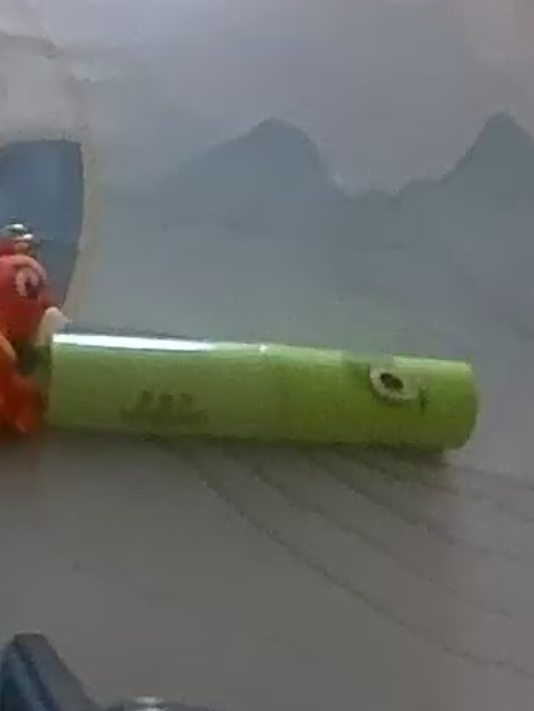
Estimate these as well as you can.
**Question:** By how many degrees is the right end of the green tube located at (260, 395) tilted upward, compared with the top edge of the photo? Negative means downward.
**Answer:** -4

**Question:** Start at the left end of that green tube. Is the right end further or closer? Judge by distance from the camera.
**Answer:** Further

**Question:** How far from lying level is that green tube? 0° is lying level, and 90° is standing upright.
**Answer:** 0 degrees

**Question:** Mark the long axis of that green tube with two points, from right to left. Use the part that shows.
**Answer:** (476, 412) and (43, 379)

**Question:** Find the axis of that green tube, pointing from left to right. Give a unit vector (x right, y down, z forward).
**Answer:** (0.95, 0.08, 0.29)

